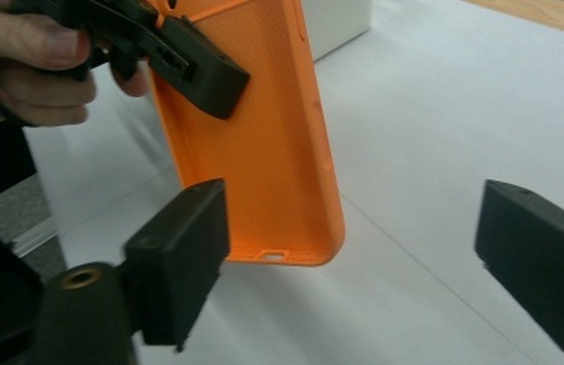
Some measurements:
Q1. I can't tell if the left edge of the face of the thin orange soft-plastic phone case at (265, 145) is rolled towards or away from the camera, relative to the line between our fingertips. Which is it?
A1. away

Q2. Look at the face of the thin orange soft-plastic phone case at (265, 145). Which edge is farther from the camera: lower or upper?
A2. lower

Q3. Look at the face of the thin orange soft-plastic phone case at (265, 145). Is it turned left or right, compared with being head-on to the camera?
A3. left

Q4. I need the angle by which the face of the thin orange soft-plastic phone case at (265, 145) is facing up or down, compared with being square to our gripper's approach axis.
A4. down by 5 degrees

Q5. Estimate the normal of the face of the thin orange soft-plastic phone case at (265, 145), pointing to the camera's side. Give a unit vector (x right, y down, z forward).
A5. (-0.48, 0.36, -0.80)

